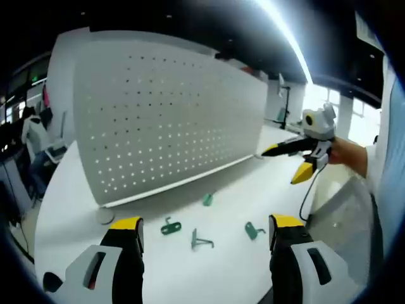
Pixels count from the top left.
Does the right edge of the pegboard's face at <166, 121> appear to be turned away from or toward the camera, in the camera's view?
Away.
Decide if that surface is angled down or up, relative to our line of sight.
Down.
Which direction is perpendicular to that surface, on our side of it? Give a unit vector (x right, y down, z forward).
[0.64, 0.34, -0.69]
